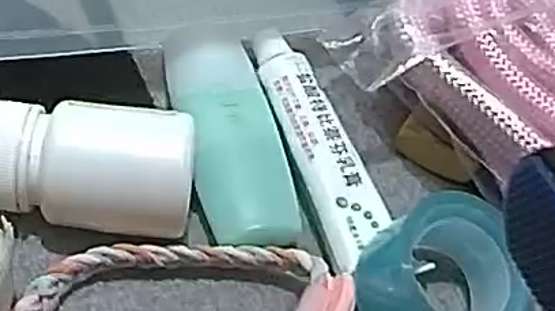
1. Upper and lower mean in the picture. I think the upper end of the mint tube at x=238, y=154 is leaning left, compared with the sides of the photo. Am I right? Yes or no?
yes
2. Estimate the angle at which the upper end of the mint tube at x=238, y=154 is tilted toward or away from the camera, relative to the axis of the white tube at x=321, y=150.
3 degrees away from the camera
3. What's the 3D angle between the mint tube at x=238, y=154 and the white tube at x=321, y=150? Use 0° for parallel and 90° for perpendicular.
5 degrees
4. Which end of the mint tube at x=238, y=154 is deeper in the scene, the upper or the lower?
the upper end
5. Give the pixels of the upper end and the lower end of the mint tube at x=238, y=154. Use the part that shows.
x=206, y=41 and x=270, y=266
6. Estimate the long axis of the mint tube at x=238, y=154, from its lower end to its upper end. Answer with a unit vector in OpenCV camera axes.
x=-0.26, y=-0.81, z=0.53
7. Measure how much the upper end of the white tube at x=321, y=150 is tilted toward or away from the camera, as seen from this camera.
28 degrees away from the camera
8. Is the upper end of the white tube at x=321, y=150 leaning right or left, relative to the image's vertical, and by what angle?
24 degrees left
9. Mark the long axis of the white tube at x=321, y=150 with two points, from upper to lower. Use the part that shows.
x=268, y=34 and x=373, y=266
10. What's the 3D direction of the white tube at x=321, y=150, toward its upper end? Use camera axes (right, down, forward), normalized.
x=-0.34, y=-0.81, z=0.48
